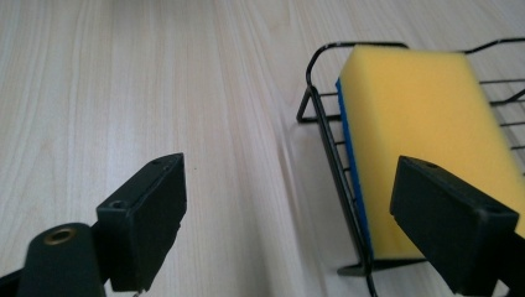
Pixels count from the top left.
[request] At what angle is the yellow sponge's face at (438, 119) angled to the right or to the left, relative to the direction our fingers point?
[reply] To the right by 6 degrees
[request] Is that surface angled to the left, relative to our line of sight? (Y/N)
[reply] N
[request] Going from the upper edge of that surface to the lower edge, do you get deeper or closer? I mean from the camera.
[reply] Closer
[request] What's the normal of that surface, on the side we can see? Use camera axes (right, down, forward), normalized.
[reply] [0.08, -0.41, -0.91]
